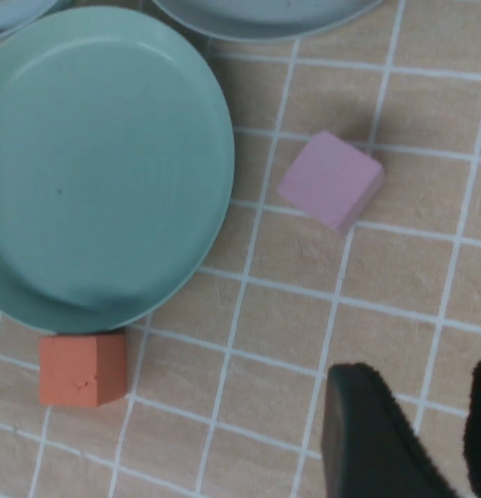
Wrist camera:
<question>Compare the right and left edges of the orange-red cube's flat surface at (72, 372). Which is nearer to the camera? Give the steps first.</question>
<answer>Normal (right, down, forward): x=-0.22, y=-0.06, z=-0.97
Result: right</answer>
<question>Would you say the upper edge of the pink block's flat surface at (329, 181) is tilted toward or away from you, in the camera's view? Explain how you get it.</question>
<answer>Normal (right, down, forward): x=-0.26, y=-0.10, z=-0.96
Result: away</answer>
